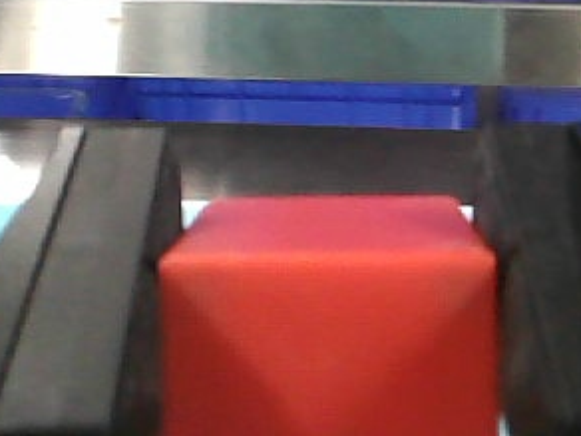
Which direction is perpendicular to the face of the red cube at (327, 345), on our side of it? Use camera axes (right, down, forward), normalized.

(0.00, 0.40, -0.92)

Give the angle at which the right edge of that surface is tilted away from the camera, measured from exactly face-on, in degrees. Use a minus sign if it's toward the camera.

2

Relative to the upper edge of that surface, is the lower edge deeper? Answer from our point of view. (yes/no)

Yes.

